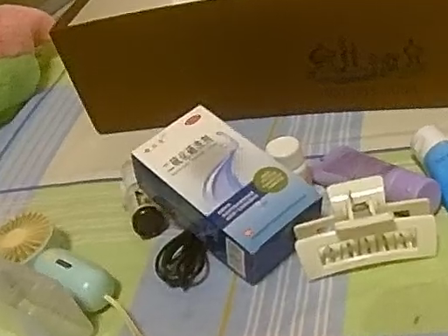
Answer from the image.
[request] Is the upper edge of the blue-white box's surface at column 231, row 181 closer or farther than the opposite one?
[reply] farther
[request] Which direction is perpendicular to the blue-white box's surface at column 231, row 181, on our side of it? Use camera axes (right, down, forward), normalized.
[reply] (-0.05, -0.64, -0.76)
